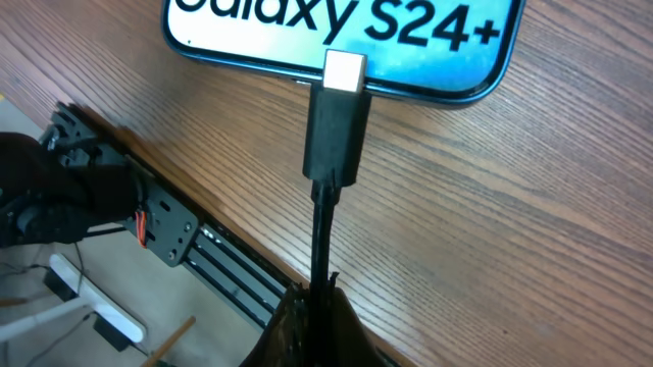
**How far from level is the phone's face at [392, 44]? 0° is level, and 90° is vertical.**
5 deg

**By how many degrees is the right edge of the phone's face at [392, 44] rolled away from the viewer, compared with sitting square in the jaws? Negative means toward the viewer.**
-13

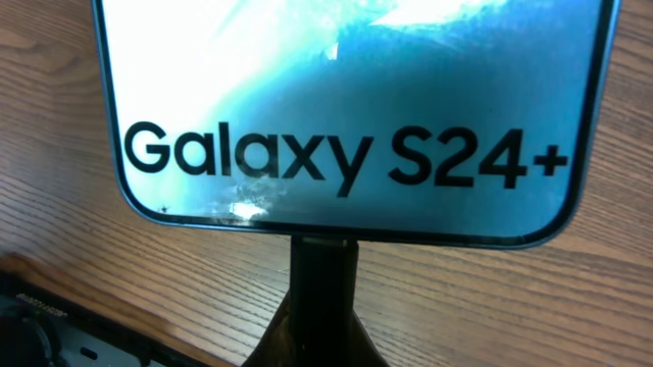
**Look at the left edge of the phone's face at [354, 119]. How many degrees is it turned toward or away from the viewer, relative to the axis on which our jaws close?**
away by 7 deg

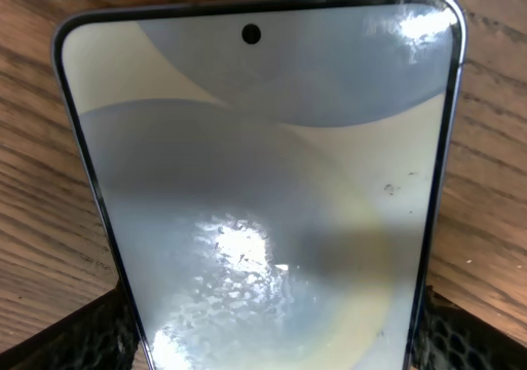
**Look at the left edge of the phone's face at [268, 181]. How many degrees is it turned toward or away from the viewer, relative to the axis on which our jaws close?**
away by 2 deg

